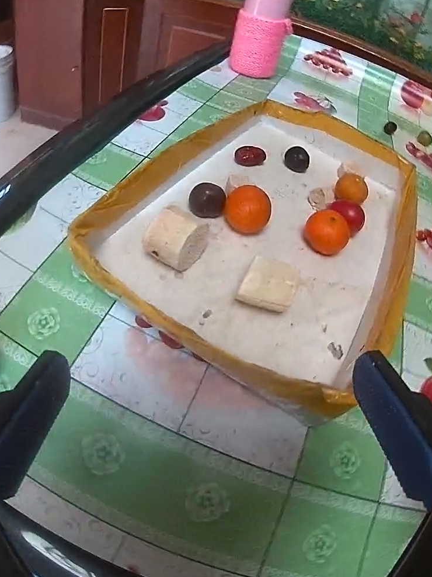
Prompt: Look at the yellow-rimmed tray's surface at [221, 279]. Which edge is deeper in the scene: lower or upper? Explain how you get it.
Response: Normal (right, down, forward): (0.20, -0.57, -0.80)
Result: upper

